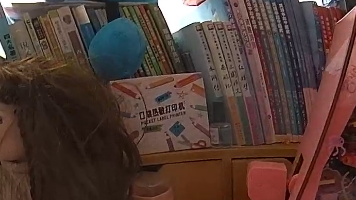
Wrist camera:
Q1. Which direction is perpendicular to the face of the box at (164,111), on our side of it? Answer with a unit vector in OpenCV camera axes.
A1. [0.26, -0.04, -0.97]

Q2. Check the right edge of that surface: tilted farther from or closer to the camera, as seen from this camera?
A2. Farther

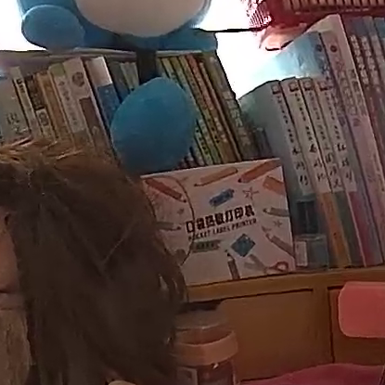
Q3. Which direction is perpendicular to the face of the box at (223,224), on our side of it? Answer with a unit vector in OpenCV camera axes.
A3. [0.14, -0.08, -0.99]

